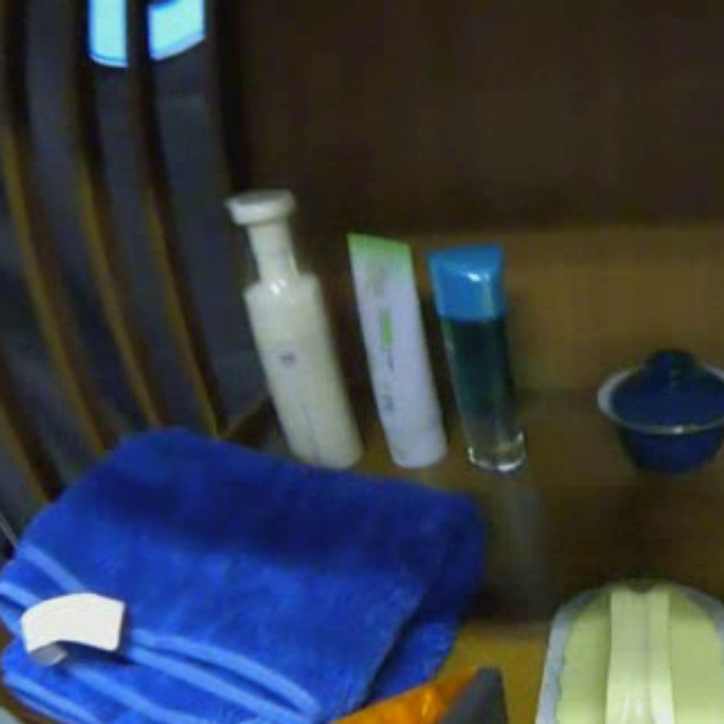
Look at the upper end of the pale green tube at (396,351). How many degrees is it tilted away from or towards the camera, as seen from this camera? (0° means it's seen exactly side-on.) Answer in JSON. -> {"direction": "towards", "degrees": 20}
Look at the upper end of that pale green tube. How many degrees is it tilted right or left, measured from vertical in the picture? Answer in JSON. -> {"direction": "left", "degrees": 12}
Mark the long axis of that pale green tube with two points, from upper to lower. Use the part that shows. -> (375,231) and (424,470)
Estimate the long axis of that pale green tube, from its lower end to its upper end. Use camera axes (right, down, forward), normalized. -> (-0.19, -0.92, -0.33)
